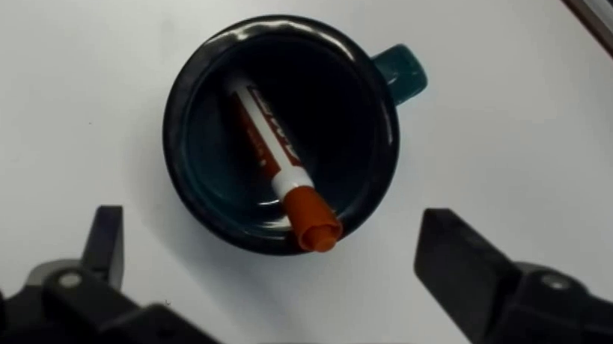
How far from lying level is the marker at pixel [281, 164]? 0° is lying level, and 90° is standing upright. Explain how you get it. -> Ends: lower [327, 250]; upper [236, 81]
Axis, upper to lower (right, down, forward): (0.39, 0.69, -0.61)
Up: (0.24, 0.02, -0.97)
Result: 45 degrees
